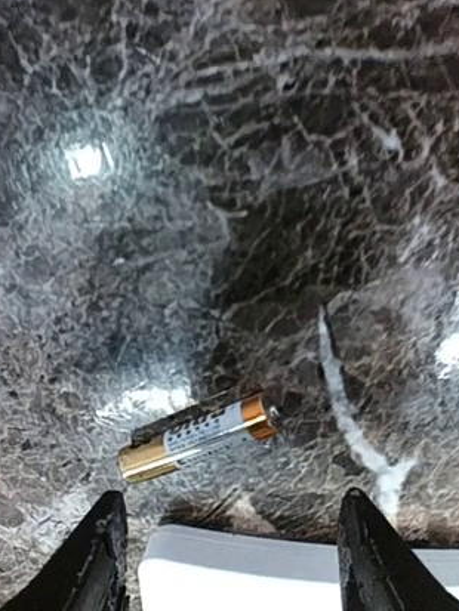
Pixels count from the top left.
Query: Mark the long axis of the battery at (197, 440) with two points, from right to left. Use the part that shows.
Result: (275, 410) and (118, 467)
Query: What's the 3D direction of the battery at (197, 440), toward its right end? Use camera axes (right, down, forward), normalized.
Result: x=0.85, y=-0.42, z=-0.31
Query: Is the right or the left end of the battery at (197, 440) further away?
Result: left
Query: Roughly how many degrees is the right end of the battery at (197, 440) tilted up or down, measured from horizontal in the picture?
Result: up by 20°
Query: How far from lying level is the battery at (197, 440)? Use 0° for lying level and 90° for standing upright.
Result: 0°
